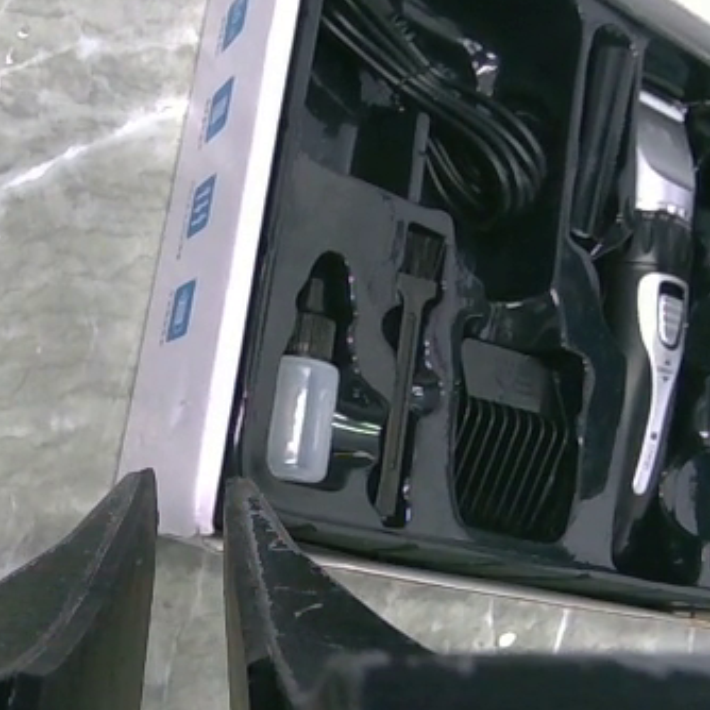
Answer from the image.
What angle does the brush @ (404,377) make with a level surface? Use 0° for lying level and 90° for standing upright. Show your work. Ends: upper (424,229); lower (384,523)
Axis, lower to upper (right, down, forward): x=0.14, y=-0.96, z=0.25
Up: x=0.58, y=-0.12, z=-0.81
Result: 0°
